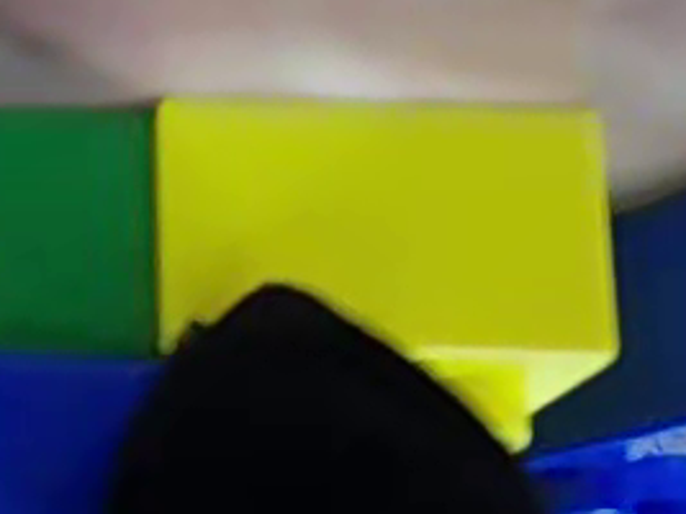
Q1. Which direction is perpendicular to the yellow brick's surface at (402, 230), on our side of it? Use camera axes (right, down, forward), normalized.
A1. [0.35, -0.25, -0.90]

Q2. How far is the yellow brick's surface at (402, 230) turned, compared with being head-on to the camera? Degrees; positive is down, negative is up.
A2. -17

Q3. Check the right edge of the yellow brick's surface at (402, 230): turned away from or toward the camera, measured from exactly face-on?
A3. away from the camera

